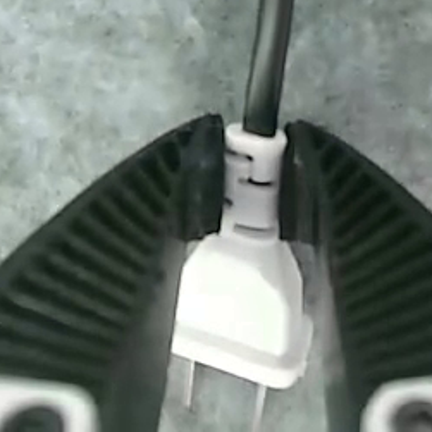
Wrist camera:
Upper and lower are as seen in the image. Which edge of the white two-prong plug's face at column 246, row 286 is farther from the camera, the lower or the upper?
lower
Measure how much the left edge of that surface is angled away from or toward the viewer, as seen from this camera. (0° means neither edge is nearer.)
away by 14°
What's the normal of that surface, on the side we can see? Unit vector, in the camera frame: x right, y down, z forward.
[-0.24, 0.42, -0.87]
